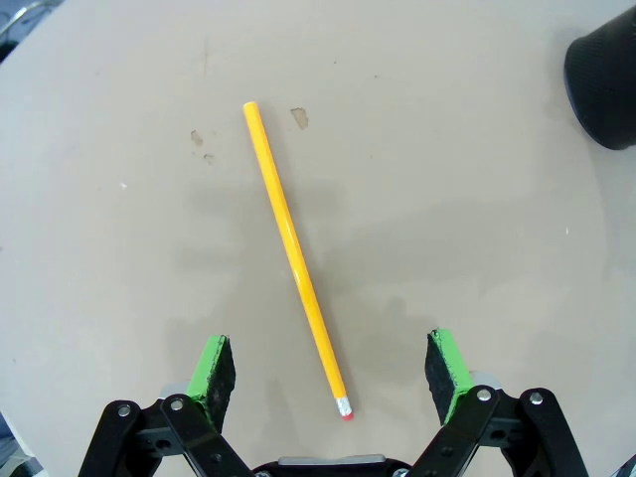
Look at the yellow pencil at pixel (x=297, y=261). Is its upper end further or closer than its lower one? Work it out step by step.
Ends: upper (x=248, y=102); lower (x=349, y=420)
Axis, lower to upper (right, down, forward): x=-0.29, y=-0.95, z=-0.08
Result: Closer.
